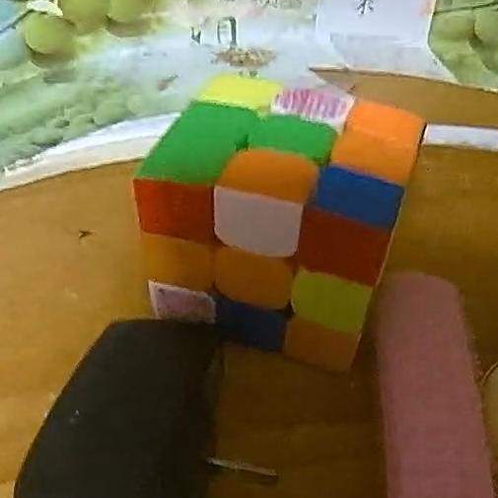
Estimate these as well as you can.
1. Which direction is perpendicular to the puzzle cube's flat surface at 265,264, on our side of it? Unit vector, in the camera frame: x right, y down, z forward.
[-0.31, 0.65, -0.70]
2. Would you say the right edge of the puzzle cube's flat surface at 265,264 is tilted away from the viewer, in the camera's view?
No
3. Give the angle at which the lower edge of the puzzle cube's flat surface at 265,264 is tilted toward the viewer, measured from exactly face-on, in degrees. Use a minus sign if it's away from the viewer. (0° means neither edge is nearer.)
-44
